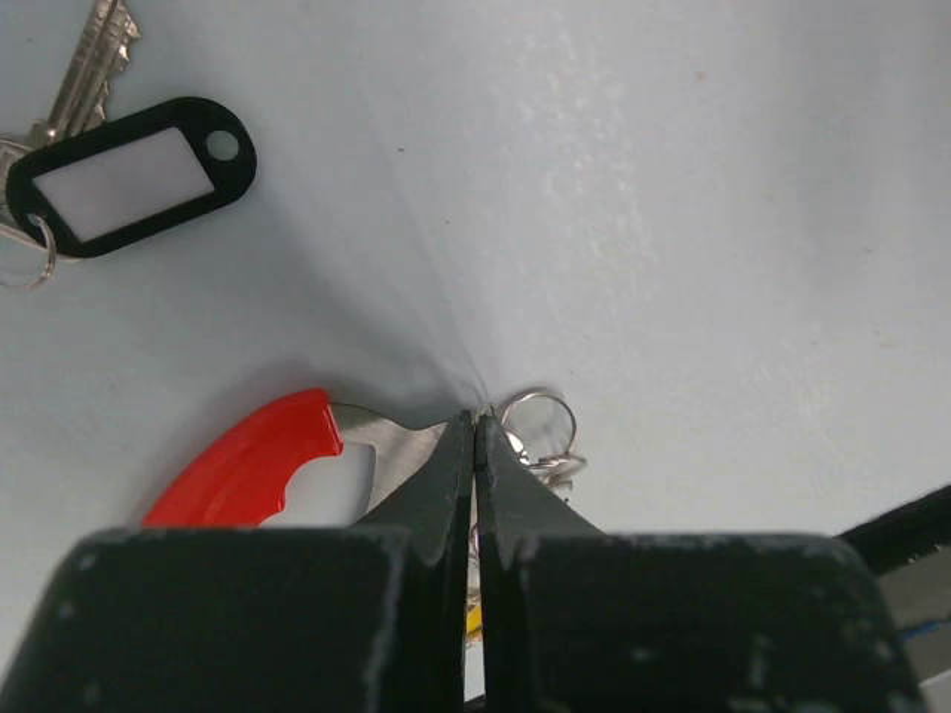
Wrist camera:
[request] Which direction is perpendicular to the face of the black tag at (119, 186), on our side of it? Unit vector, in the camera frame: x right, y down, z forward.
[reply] (0.25, 0.48, -0.84)
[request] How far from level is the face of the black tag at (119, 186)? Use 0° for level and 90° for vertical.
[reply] 2°
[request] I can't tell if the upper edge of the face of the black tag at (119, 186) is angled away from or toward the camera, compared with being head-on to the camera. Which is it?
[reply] Toward the camera
